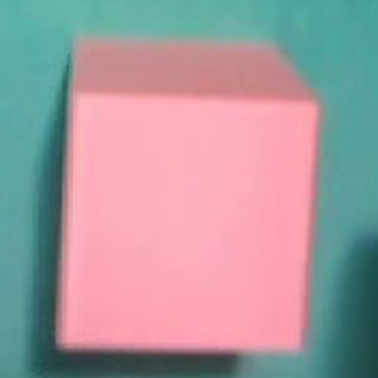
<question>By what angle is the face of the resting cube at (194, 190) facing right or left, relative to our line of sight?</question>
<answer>4° right</answer>
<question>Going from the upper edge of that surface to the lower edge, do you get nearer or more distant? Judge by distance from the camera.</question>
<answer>more distant</answer>
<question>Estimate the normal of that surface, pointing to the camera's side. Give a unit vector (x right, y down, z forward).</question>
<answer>[0.06, 0.39, -0.92]</answer>
